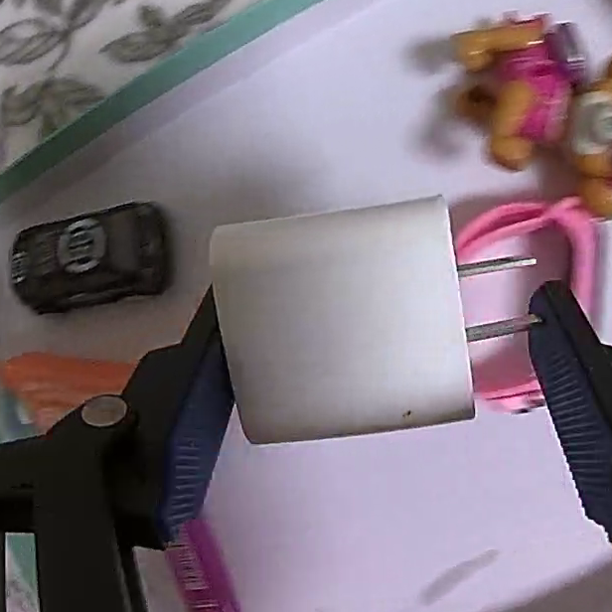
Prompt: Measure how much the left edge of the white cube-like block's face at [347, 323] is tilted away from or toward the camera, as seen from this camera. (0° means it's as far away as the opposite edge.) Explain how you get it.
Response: Normal (right, down, forward): (-0.16, 0.11, -0.98)
Result: 6° away

